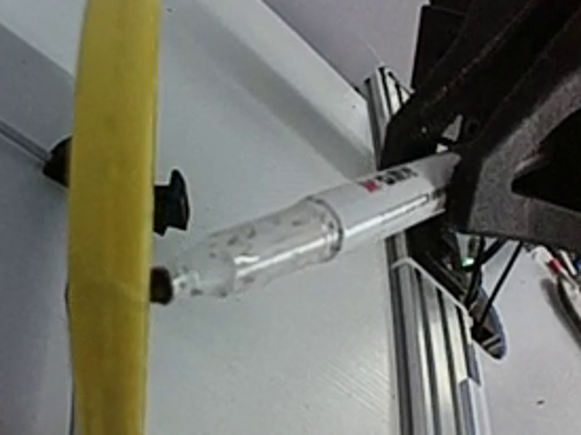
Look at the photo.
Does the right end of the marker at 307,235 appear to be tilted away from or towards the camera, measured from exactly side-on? away from the camera
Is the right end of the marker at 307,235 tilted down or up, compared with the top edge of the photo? up
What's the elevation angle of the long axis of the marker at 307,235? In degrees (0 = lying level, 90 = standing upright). 17°
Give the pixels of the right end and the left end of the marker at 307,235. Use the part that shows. 462,171 and 150,293
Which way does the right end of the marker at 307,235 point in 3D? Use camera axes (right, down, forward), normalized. x=0.68, y=-0.24, z=0.70
